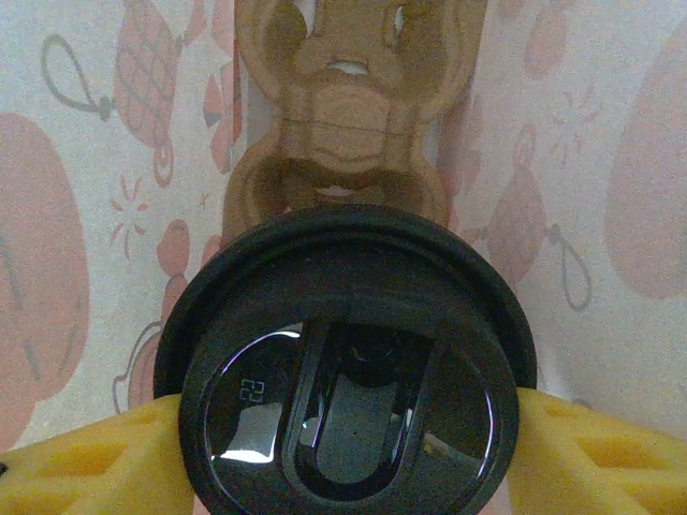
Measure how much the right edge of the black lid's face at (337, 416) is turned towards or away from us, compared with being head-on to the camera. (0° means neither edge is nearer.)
away by 2 deg

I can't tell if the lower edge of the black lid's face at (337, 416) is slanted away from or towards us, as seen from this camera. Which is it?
away

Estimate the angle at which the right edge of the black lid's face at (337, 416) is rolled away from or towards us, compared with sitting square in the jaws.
away by 2 deg

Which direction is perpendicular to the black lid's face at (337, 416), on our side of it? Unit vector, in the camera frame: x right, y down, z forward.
x=0.04, y=0.26, z=-0.97

